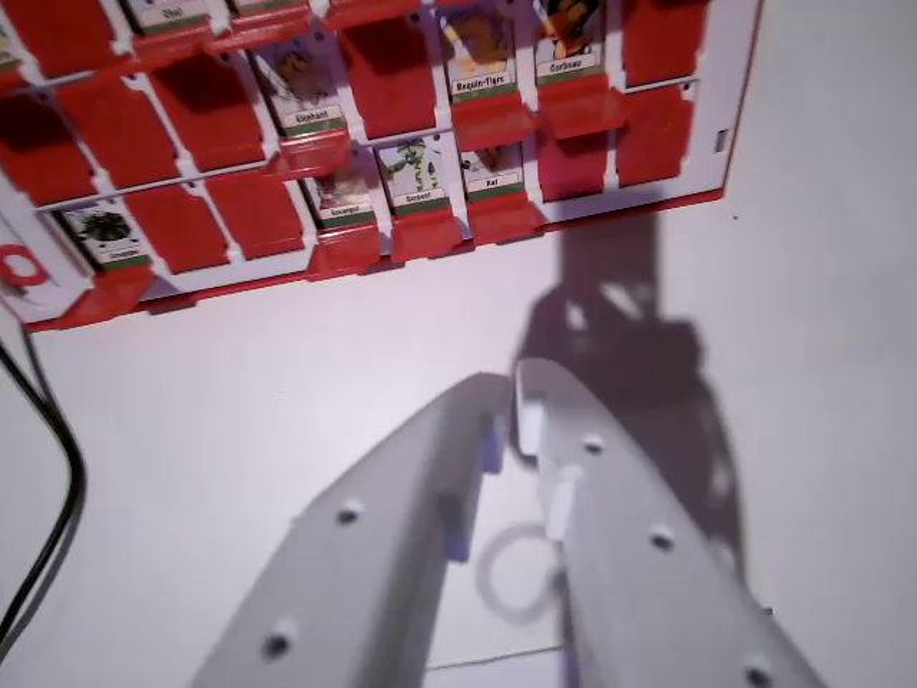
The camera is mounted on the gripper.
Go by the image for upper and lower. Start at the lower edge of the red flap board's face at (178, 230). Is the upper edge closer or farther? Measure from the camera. Closer
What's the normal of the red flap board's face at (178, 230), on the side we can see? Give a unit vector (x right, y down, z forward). x=0.10, y=0.68, z=-0.73
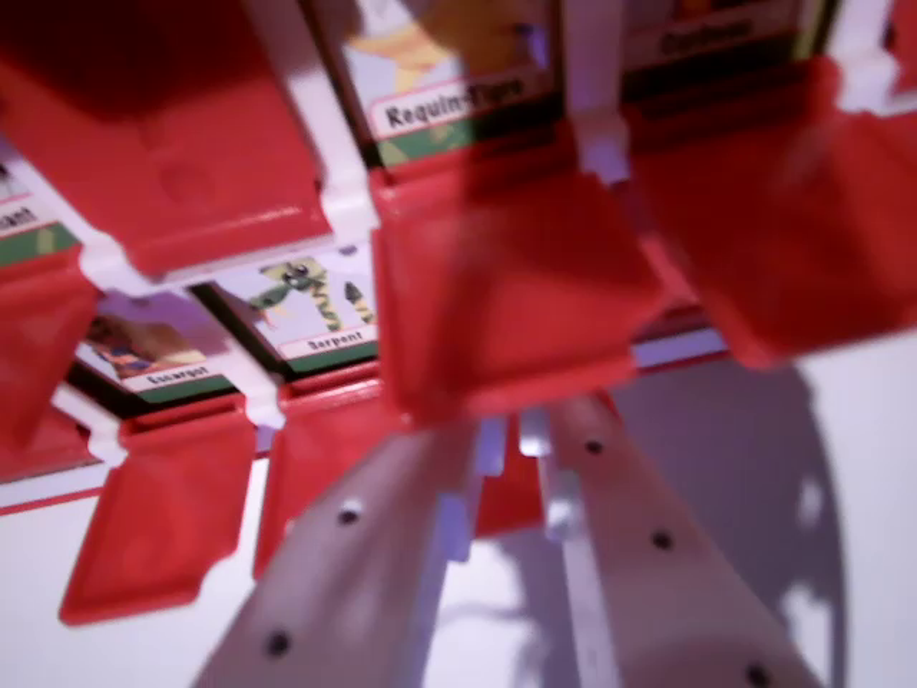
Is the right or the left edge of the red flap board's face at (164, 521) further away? Left
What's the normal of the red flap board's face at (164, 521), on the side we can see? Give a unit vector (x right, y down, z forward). x=-0.13, y=-0.66, z=-0.74
